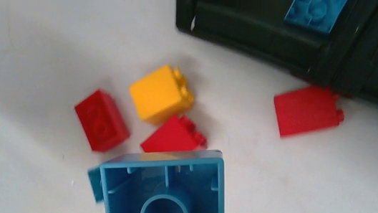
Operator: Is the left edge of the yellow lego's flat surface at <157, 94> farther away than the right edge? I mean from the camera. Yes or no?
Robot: Yes.
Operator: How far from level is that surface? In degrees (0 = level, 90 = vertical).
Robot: 0°.
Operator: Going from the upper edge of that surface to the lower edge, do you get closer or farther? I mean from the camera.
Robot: Closer.
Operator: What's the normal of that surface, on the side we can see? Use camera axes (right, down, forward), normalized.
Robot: [-0.28, -0.21, -0.94]
